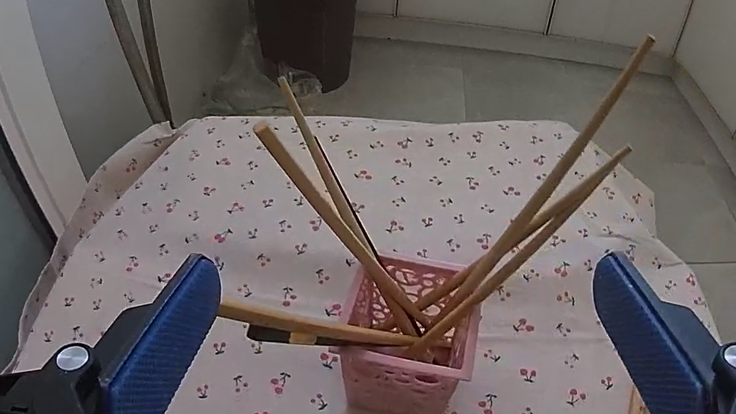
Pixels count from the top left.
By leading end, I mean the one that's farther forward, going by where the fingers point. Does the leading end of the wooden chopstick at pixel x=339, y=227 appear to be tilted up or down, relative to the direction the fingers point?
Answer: Down
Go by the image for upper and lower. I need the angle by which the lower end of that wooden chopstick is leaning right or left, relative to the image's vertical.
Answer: Right by 39°
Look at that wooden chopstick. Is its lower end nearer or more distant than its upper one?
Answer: More distant
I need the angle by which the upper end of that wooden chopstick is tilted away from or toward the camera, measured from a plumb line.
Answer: Toward by 2°
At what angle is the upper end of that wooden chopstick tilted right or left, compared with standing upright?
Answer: Left by 25°
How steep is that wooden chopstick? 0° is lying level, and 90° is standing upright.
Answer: 65°
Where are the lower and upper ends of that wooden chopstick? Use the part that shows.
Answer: x=424, y=327 and x=258, y=123
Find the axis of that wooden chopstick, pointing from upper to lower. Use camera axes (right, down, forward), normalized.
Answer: (0.41, 0.59, 0.70)
